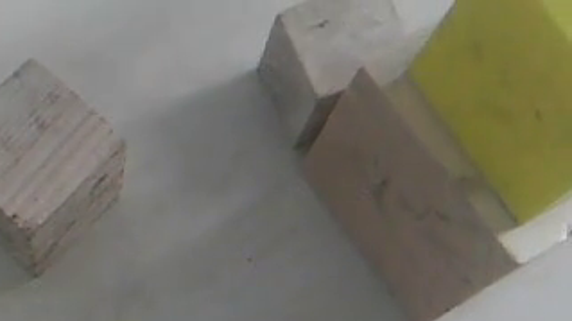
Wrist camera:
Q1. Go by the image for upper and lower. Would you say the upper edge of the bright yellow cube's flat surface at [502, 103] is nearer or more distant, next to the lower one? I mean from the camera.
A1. nearer

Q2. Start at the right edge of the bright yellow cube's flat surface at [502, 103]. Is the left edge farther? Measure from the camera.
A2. yes

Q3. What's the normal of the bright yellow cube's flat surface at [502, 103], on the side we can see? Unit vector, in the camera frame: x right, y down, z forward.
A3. (-0.78, 0.47, -0.40)

